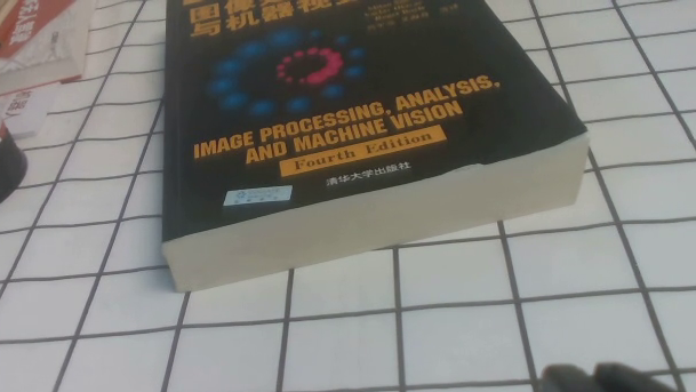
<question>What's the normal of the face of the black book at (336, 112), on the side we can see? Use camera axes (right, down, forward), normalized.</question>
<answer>x=-0.17, y=-0.76, z=-0.63</answer>
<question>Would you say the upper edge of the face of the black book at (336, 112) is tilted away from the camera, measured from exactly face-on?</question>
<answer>yes</answer>
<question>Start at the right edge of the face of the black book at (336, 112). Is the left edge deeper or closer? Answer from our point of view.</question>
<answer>deeper</answer>
